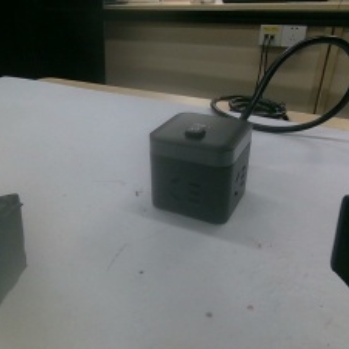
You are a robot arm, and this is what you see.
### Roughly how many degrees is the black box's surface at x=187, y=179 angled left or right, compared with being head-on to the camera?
Left by 25°

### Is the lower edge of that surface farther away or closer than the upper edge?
Farther away

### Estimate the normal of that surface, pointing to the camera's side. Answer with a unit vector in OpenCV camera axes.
[-0.40, 0.44, -0.80]

